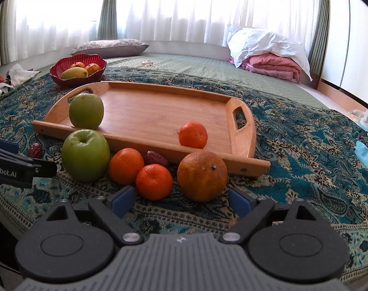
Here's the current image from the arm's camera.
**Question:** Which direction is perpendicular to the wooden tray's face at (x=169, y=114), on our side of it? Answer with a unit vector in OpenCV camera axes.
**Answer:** (0.11, -0.81, -0.57)

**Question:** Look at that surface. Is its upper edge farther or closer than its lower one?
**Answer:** farther

